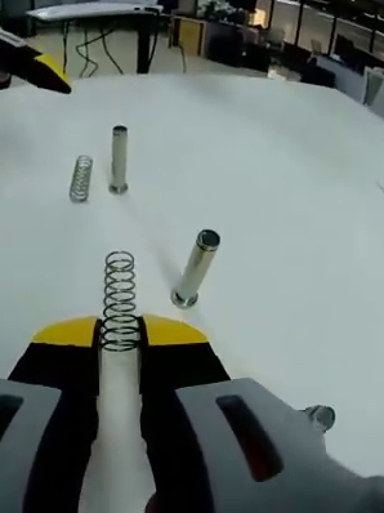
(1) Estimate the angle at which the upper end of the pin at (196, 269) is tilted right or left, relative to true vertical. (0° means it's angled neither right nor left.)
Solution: 1° right.
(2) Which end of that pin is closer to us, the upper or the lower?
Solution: Upper.
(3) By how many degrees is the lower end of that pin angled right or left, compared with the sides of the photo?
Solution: 24° left.
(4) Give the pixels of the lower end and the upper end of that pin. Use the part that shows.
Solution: (179, 307) and (212, 230)
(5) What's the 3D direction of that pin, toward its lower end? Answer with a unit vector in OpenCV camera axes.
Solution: [-0.22, 0.60, 0.77]
